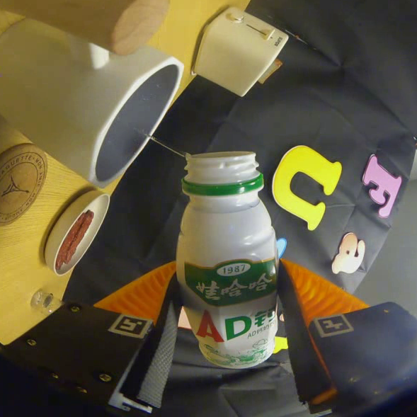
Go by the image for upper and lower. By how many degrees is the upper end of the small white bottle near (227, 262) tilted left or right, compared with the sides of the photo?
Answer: left by 4 deg
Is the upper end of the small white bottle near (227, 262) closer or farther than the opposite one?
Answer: closer
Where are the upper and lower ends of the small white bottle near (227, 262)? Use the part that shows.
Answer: (221, 152) and (236, 367)
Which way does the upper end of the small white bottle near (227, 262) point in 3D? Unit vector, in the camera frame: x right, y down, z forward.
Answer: (-0.05, -0.99, -0.14)
